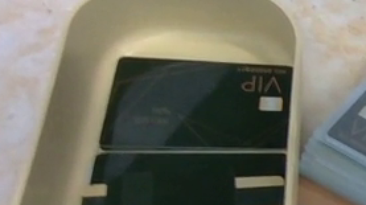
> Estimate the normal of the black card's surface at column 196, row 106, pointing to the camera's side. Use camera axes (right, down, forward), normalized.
(-0.18, -0.54, -0.82)
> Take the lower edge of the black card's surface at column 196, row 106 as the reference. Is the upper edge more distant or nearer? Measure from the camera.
more distant
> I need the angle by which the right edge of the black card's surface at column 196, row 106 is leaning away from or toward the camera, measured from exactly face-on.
12 degrees toward
